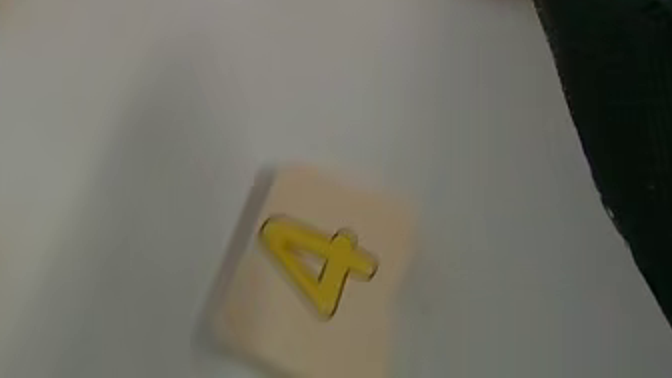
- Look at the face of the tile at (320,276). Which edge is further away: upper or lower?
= Upper
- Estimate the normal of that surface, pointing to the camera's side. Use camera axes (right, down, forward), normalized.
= [0.19, -0.40, -0.90]
